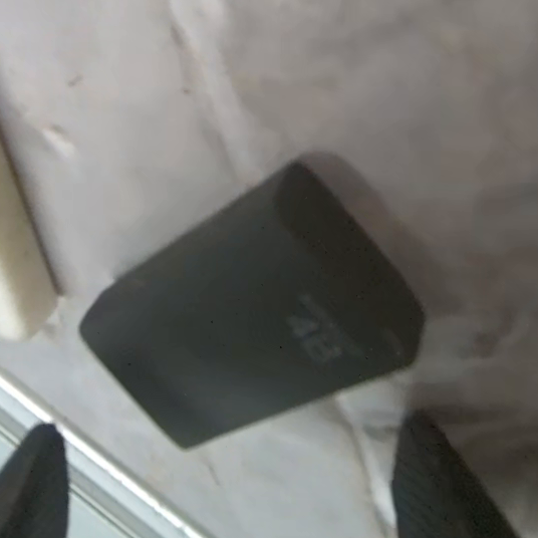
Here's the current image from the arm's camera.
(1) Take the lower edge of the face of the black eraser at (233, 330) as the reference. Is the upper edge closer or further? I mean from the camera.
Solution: Closer
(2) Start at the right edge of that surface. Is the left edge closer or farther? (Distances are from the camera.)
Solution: Farther
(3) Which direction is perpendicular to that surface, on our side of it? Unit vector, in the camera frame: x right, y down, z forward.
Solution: (-0.35, 0.63, -0.69)
